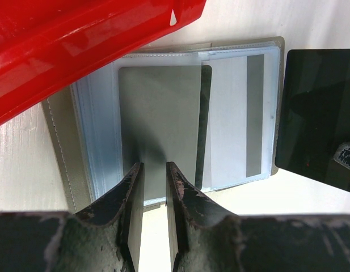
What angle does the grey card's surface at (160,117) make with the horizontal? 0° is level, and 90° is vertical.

3°

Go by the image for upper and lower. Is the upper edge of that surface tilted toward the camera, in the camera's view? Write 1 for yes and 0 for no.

1

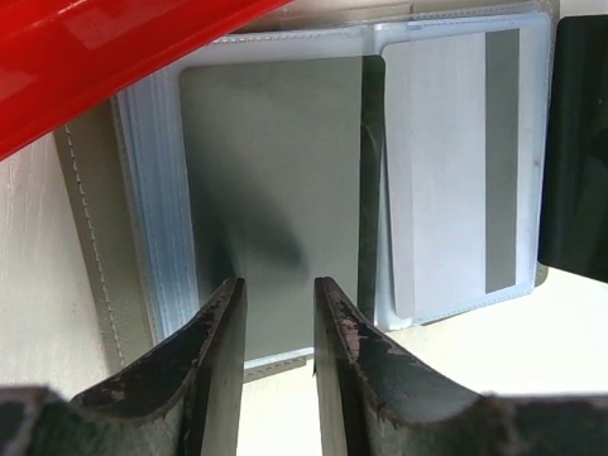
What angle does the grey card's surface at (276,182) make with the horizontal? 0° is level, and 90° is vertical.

2°

